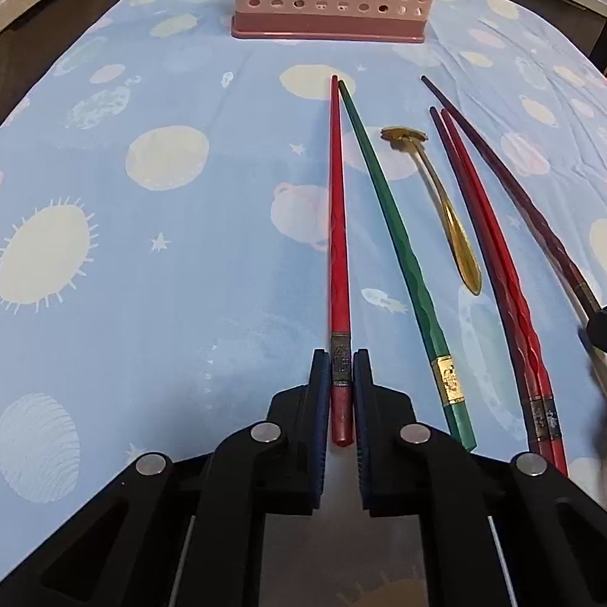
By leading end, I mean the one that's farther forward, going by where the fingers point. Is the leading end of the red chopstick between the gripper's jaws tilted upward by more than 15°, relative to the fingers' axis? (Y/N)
Y
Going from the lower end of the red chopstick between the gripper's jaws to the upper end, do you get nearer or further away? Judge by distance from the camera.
further away
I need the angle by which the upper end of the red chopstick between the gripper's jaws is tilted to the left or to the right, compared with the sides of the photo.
left by 1°
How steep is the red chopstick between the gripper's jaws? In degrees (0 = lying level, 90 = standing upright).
5°
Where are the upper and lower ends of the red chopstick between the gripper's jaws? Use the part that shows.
(334, 76) and (343, 446)
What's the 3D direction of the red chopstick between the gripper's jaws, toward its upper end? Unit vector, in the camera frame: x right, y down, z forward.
[0.03, -0.86, 0.51]
